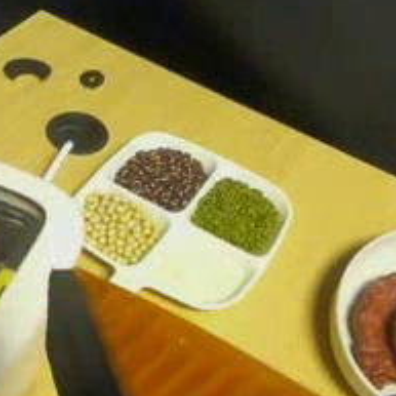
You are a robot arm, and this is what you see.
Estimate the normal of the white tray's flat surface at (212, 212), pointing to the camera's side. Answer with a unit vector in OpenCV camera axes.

[0.30, -0.63, -0.72]

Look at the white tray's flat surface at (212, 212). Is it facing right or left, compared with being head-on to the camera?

Right.

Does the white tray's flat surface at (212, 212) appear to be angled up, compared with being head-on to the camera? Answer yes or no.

Yes.

